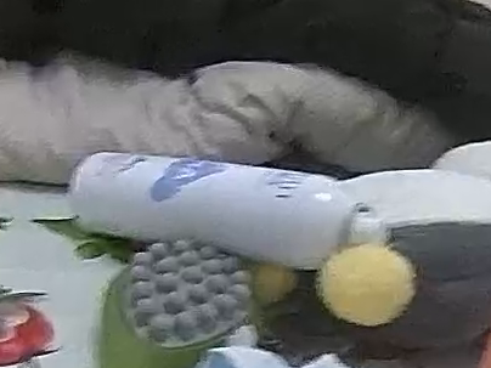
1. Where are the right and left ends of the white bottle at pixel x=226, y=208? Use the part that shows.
x=383, y=235 and x=70, y=186
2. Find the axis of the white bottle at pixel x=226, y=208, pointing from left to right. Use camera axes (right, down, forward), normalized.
[0.83, 0.14, -0.54]
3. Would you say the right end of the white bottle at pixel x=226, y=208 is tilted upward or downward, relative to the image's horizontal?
down
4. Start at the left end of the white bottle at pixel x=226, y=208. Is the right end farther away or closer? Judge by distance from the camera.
closer
